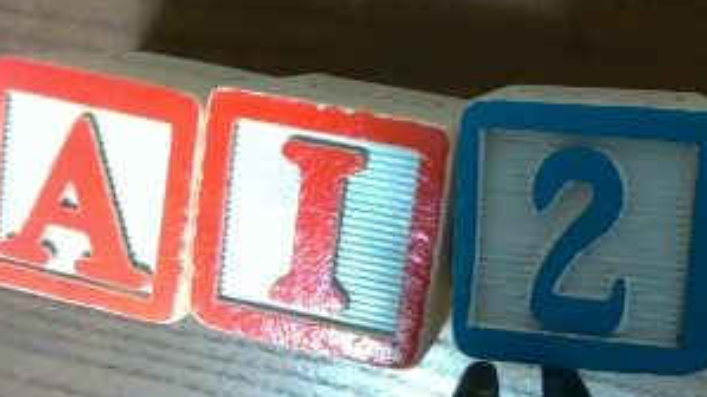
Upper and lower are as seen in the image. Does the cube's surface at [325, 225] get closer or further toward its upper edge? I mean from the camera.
Closer
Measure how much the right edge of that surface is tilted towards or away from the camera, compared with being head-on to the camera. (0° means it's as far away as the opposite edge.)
21° towards the camera
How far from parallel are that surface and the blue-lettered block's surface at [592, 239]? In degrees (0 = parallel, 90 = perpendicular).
1°
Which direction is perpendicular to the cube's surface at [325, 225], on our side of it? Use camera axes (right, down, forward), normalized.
[-0.32, 0.17, -0.93]
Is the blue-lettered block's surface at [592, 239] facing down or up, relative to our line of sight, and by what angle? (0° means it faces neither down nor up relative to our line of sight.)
12° down
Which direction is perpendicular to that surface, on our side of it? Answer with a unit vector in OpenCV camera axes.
[-0.33, 0.16, -0.93]
